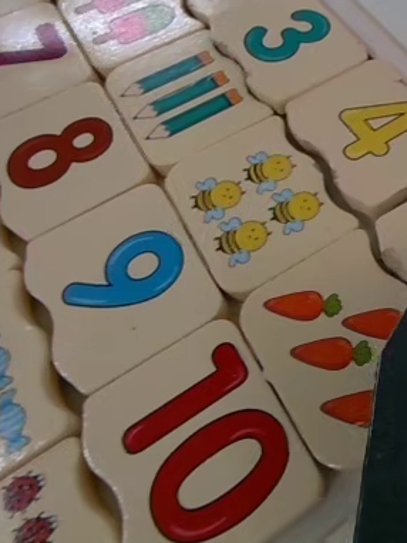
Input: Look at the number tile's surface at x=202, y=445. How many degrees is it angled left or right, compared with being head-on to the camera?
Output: 21 degrees left
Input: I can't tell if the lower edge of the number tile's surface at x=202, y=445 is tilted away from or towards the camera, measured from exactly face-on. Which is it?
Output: Towards the camera
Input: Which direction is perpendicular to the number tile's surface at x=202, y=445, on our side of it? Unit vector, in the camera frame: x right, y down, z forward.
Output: [-0.34, -0.44, -0.83]
